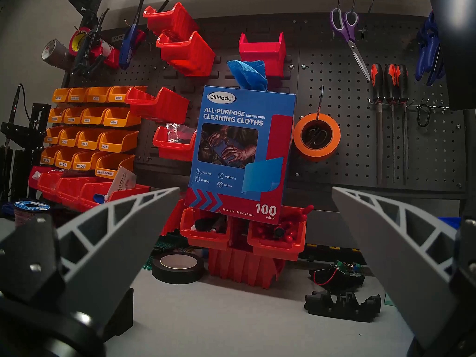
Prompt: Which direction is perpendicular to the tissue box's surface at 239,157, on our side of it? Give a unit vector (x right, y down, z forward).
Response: x=-0.25, y=0.10, z=-0.96

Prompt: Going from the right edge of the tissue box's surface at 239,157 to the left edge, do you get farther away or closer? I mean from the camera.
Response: farther away

